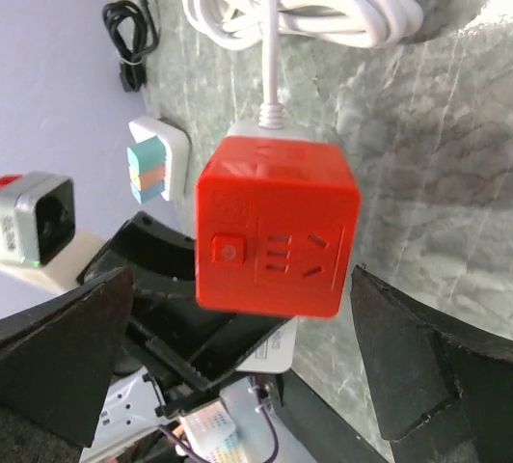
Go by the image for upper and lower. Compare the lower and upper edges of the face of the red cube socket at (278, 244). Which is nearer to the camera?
Upper.
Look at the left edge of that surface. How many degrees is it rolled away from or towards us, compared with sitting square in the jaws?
4° away.
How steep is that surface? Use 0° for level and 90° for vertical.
57°.
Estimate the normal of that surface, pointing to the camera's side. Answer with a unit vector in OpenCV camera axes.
x=-0.08, y=0.40, z=-0.91
